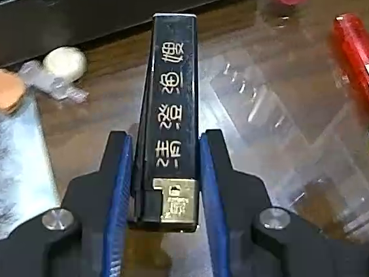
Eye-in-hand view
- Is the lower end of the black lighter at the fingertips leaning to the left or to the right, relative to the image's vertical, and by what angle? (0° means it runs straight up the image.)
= 2° left
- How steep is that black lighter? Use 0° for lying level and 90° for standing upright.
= 3°
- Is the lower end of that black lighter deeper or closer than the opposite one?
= closer
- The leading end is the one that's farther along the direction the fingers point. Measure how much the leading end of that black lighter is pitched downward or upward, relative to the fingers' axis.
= 37° up
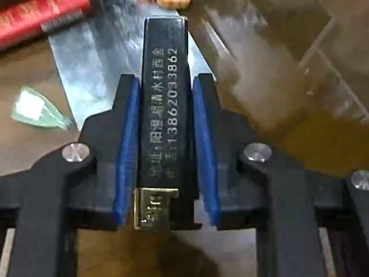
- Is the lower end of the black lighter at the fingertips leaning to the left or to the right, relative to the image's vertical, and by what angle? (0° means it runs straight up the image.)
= 2° left
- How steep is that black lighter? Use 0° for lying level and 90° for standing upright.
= 4°
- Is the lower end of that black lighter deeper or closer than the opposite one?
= closer
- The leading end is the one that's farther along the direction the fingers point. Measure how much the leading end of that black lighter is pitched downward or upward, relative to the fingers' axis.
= 31° up
